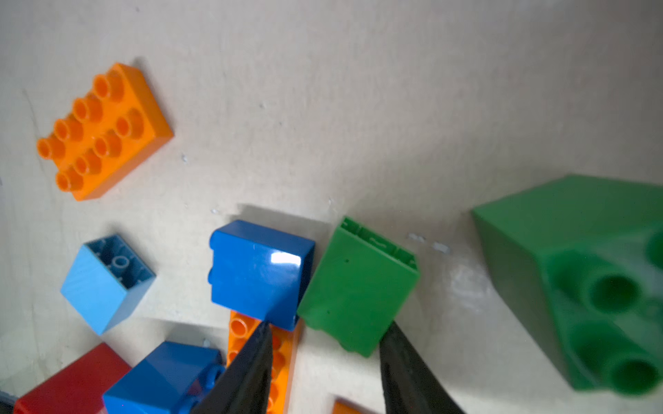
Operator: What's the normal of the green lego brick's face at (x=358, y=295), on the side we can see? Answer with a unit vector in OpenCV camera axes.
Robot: (-0.16, 0.19, -0.97)
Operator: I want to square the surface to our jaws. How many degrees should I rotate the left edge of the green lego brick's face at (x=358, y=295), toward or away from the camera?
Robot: turn it toward the camera by 10°
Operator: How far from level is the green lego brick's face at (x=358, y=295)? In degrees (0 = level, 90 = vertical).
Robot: 3°
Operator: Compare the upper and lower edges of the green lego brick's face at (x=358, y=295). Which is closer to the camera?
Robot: upper
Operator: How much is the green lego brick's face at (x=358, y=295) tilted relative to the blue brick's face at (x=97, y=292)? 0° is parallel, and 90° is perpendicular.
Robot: 2°
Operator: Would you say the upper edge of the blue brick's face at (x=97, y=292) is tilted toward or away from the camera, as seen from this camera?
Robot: toward
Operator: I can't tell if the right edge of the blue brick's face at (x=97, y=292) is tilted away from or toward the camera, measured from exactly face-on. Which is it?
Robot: toward
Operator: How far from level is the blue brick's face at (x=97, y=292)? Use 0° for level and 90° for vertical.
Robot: 5°
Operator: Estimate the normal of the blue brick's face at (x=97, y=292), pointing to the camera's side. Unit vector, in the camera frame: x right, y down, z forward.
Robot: (-0.13, 0.18, -0.98)
